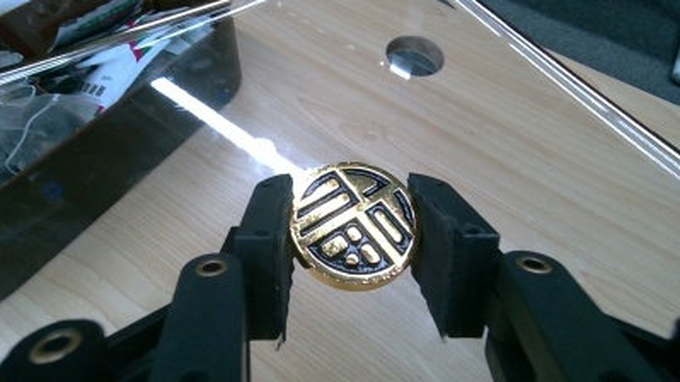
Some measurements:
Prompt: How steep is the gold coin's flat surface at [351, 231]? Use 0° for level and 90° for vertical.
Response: 5 deg.

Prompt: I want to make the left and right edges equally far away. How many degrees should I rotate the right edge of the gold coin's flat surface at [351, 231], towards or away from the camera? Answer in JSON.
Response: {"turn": "towards", "degrees": 3}

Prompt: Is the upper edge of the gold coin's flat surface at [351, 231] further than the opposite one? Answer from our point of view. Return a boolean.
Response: True

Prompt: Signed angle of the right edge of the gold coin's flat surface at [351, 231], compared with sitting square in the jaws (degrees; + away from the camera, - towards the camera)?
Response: -2

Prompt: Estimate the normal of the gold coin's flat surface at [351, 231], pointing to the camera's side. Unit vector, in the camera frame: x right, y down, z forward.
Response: x=0.03, y=-0.46, z=-0.89

